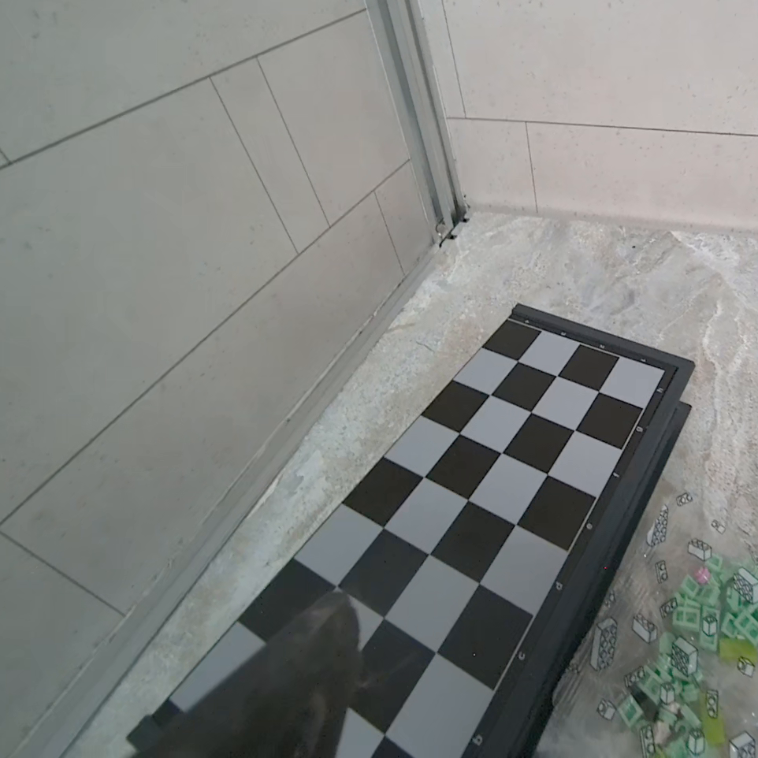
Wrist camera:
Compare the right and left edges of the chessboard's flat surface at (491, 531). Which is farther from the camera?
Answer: Left
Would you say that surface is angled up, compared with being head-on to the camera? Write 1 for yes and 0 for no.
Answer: 1
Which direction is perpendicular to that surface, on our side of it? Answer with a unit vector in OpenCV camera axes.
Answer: x=-0.30, y=-0.68, z=-0.67
